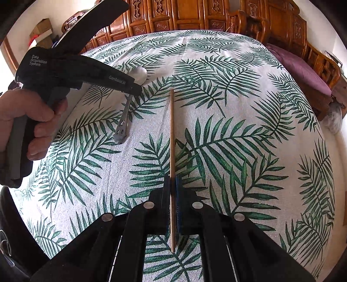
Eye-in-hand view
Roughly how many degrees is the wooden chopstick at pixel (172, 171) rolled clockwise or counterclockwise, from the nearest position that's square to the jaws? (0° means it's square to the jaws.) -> counterclockwise by 1°
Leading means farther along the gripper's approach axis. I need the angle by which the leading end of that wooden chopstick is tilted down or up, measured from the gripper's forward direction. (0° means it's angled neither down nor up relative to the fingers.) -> up by 47°
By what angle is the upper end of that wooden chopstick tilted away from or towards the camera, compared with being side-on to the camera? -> away from the camera by 27°
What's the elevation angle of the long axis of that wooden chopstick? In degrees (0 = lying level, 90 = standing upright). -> 0°
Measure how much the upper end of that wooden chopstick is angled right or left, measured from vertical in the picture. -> left by 1°
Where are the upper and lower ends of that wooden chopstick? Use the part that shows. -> (171, 89) and (173, 253)
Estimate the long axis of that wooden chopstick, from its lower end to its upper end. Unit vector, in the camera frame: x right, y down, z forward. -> [-0.01, -0.86, 0.51]
